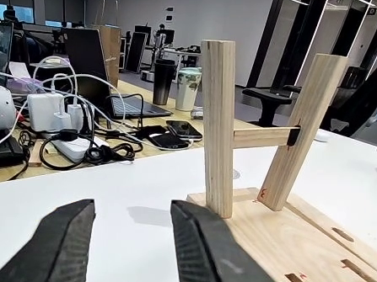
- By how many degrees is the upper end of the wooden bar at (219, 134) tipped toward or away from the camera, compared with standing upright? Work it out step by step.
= Ends: upper (218, 37); lower (219, 217)
Axis, lower to upper (right, down, forward): (-0.08, -0.96, -0.27)
Up: (0.19, -0.94, -0.30)
Result: 1° toward
